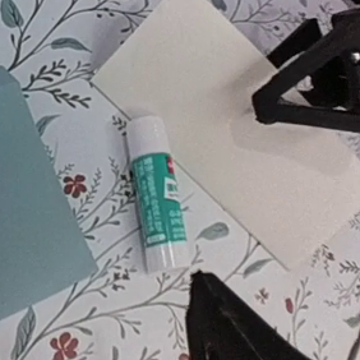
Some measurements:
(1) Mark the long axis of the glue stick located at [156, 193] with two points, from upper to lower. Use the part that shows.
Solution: [140, 117] and [171, 269]
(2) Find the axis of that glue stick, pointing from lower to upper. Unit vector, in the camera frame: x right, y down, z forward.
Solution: x=-0.23, y=-0.94, z=0.26
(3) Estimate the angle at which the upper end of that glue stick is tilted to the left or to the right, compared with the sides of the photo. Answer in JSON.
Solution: {"direction": "left", "degrees": 12}
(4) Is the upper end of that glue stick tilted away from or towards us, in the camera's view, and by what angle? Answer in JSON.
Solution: {"direction": "away", "degrees": 15}
